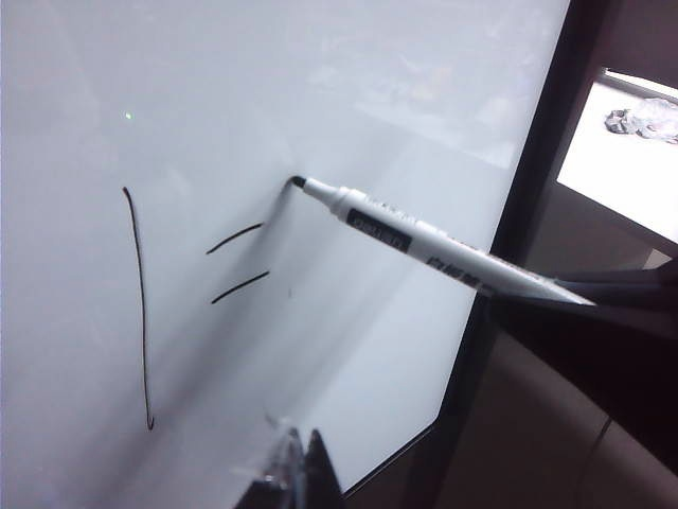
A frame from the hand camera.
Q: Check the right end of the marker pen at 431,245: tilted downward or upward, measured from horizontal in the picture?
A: down
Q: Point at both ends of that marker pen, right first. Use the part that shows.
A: 587,317 and 292,179
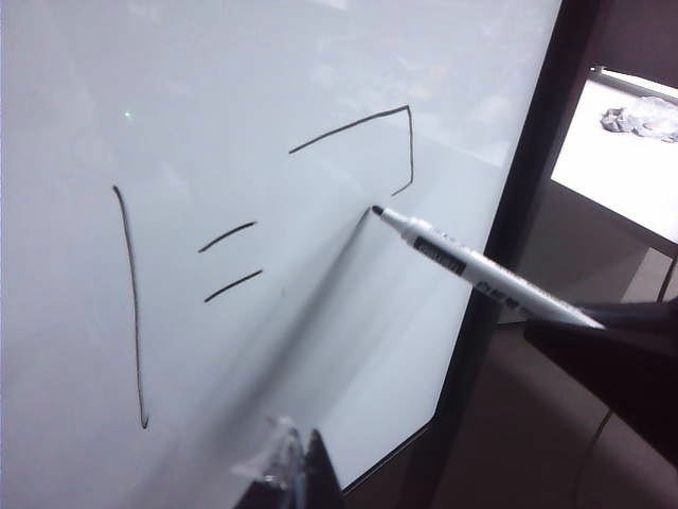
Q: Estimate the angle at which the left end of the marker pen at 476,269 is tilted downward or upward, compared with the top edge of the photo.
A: 29° up
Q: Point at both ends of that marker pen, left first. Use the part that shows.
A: 370,209 and 597,337
